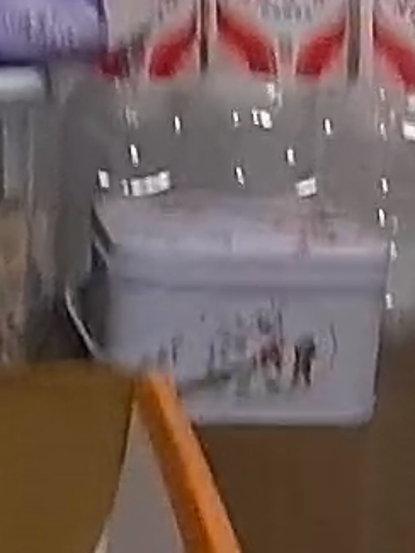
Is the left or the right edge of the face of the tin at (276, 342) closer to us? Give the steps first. Normal (right, down, forward): x=0.29, y=0.23, z=-0.93
Result: The left edge.
